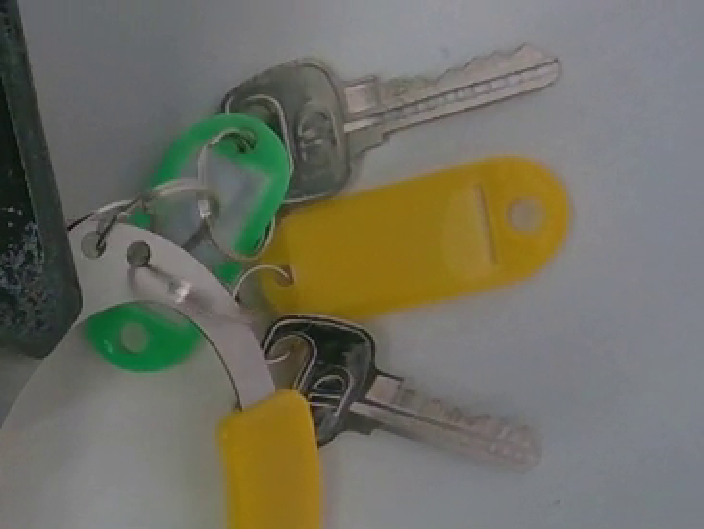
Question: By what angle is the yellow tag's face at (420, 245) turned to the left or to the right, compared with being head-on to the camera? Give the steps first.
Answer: Normal (right, down, forward): (0.29, -0.12, -0.95)
Result: to the right by 21°

